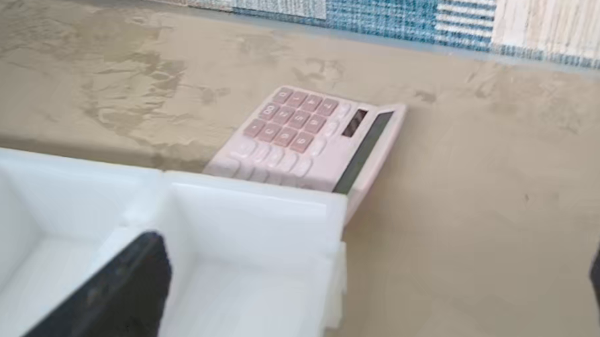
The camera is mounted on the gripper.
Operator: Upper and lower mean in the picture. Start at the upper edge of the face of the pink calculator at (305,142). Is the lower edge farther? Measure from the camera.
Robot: no
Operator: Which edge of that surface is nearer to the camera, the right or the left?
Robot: the right edge
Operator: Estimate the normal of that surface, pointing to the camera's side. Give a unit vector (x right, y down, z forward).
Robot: (-0.23, -0.66, -0.72)
